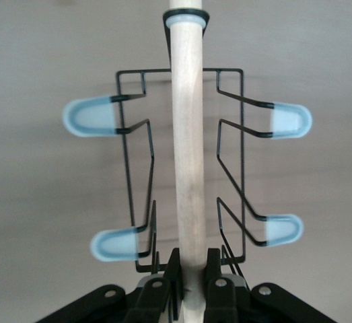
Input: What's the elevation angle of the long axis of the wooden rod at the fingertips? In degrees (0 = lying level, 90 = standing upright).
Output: 7°
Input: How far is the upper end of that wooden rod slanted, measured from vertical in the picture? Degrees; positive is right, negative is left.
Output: -2
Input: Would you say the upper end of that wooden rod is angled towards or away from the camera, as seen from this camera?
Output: Towards the camera
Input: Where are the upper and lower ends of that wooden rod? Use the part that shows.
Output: 186,21 and 194,322
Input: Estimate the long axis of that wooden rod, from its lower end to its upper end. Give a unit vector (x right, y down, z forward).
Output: x=-0.04, y=-0.98, z=-0.18
